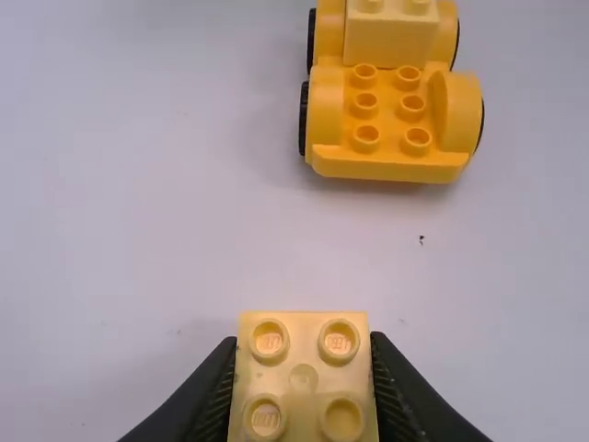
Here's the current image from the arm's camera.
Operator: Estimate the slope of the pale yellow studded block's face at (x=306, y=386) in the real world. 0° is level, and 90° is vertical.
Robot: 4 degrees
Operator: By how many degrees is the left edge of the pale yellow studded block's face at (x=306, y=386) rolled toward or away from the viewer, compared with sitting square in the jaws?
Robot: 0 degrees
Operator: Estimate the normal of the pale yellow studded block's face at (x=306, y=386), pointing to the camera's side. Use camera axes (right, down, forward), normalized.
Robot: [-0.02, -0.47, -0.88]
